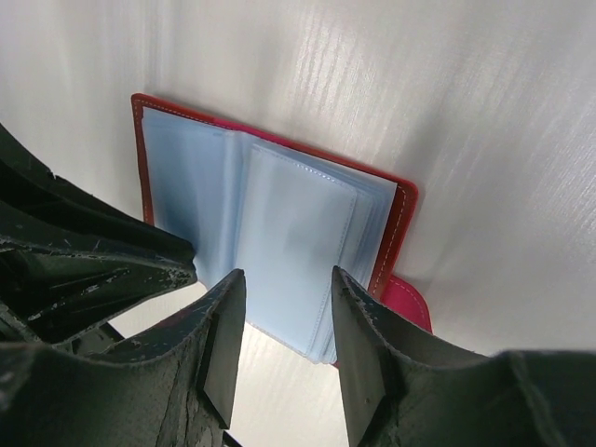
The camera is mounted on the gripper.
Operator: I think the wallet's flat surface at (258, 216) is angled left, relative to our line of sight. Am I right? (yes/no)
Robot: yes
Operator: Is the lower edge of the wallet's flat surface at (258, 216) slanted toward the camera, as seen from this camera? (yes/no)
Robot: no
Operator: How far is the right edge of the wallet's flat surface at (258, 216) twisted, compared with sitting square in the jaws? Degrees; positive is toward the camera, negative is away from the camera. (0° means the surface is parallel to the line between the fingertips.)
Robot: 33
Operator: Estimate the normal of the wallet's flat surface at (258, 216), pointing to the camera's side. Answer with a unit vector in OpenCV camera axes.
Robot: [-0.54, 0.30, -0.79]
